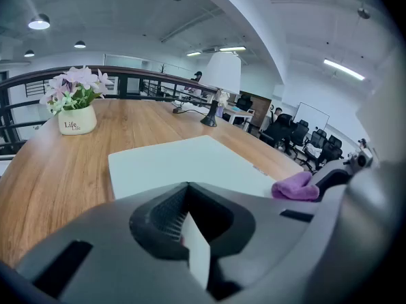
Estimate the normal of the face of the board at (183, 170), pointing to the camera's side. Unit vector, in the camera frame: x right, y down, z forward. [0.28, -0.79, -0.55]
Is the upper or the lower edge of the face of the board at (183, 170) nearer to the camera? Lower
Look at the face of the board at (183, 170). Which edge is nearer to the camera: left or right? Left
